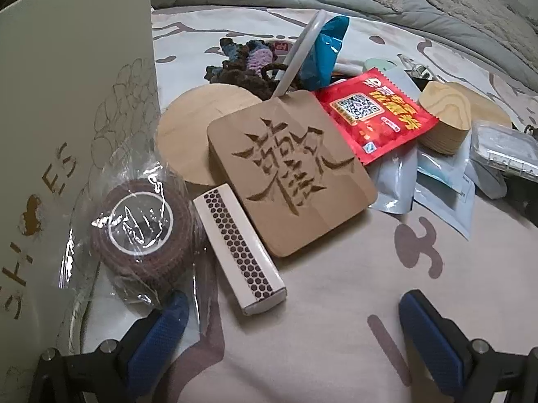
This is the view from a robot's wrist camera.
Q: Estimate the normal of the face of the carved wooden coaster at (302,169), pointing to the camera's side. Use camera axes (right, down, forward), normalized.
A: (0.10, -0.28, -0.96)
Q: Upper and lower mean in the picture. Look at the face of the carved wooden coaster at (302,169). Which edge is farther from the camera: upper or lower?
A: The upper edge.
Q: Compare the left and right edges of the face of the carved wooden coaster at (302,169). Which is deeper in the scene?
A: The right edge.
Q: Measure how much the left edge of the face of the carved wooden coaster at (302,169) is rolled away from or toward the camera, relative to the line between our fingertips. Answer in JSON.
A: {"direction": "toward", "degrees": 10}
